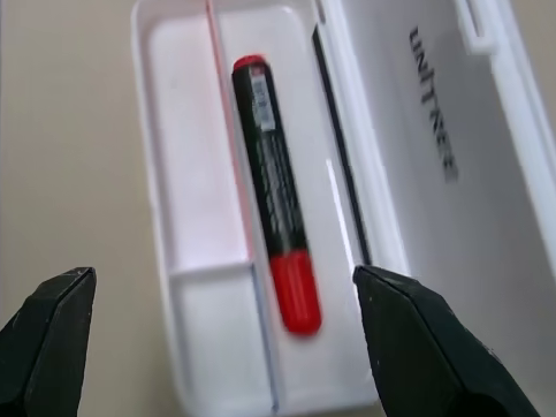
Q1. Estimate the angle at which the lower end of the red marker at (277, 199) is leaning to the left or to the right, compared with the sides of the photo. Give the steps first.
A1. Ends: lower (304, 336); upper (248, 56)
Result: 11 deg right

